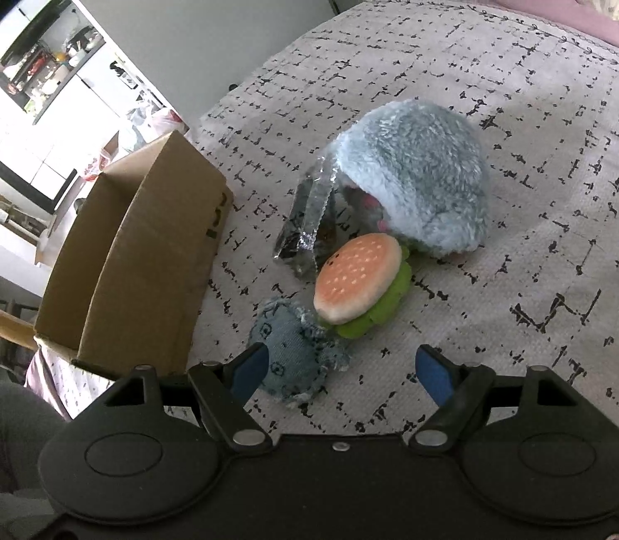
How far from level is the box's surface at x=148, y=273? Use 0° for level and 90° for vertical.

89 deg

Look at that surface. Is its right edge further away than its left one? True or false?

true

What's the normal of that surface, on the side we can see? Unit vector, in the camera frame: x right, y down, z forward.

x=0.88, y=-0.05, z=-0.48

